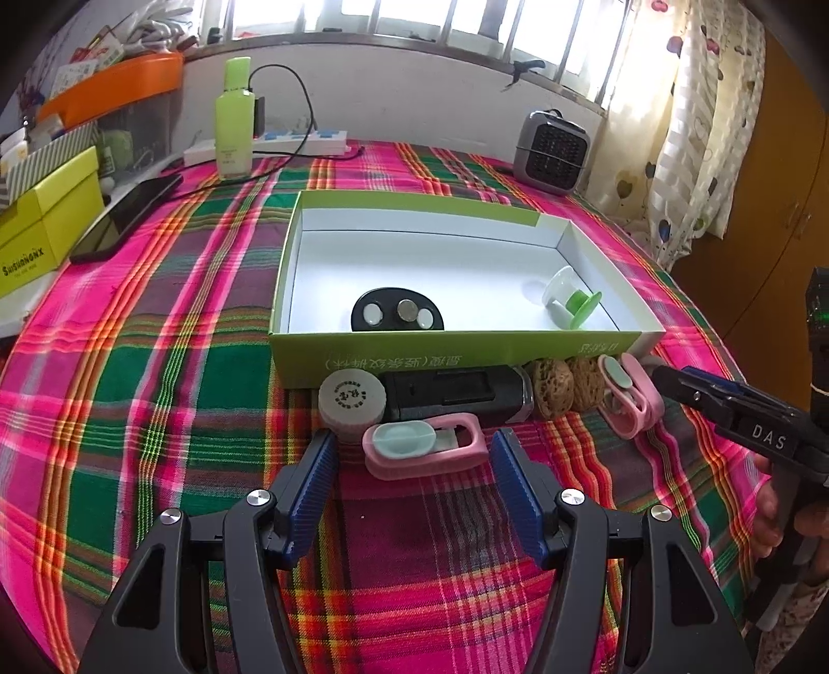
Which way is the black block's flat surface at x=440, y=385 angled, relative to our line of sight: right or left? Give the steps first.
Normal (right, down, forward): [0.15, -0.62, -0.77]
Result: right
